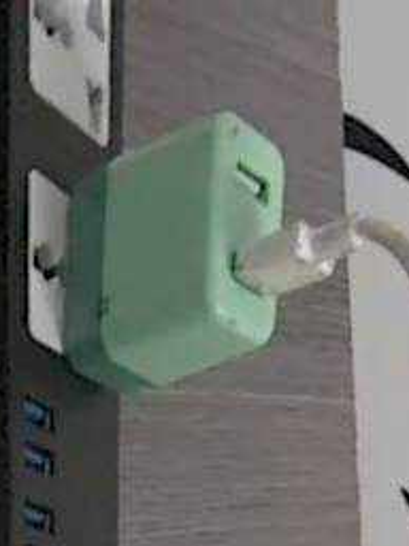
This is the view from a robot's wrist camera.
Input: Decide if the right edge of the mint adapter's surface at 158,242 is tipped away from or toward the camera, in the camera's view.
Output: toward the camera
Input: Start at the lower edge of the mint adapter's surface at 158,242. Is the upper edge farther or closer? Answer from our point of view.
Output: farther
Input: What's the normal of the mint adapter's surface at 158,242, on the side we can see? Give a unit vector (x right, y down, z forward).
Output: x=-0.35, y=-0.38, z=-0.86
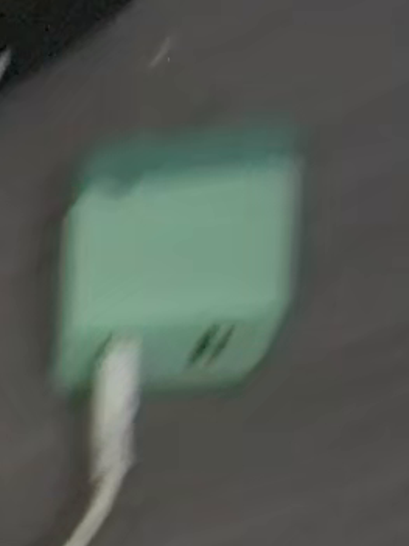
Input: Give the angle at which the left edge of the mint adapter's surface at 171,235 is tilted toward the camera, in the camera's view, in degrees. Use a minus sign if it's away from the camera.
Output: 8
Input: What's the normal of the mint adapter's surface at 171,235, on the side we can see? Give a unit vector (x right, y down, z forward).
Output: x=0.12, y=-0.65, z=-0.75
